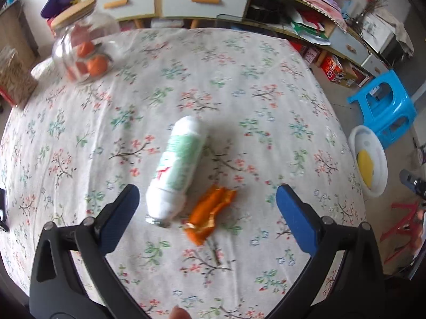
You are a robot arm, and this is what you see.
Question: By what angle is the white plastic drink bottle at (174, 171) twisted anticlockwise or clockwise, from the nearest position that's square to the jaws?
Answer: 22 degrees clockwise.

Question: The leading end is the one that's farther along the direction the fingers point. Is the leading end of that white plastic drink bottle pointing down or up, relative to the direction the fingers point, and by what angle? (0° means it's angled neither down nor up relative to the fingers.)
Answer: 49 degrees up.

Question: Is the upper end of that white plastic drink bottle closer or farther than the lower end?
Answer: Farther.

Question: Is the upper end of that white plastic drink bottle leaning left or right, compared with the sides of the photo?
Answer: Right.

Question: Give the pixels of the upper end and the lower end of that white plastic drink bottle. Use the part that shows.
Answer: (195, 118) and (156, 225)

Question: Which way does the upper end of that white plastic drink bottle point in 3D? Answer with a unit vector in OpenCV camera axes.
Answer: [0.27, -0.91, 0.32]

